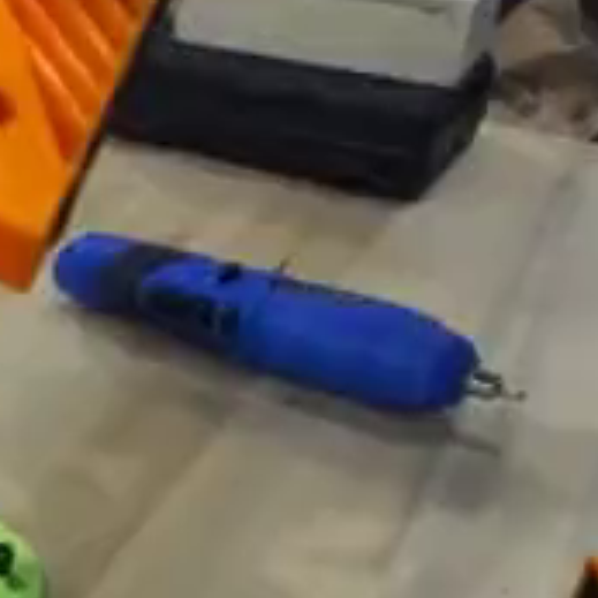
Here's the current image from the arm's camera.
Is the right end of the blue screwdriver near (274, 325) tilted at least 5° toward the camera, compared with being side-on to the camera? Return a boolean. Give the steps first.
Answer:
Ends: right (505, 398); left (56, 256)
Axis, left to right (right, down, forward): x=0.90, y=0.29, z=-0.34
Result: true
